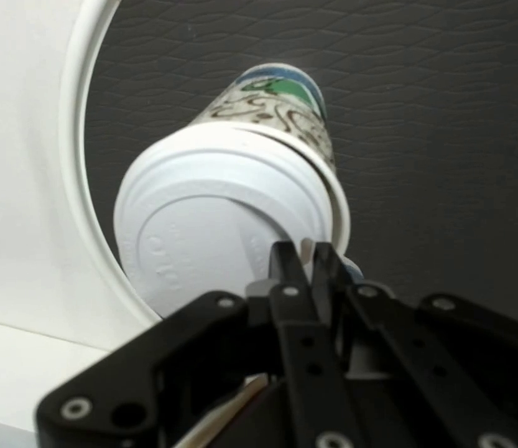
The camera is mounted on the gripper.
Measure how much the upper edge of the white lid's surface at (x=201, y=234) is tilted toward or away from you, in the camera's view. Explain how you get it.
Normal (right, down, forward): [-0.06, 0.43, -0.90]
Result: Toward me by 27°.
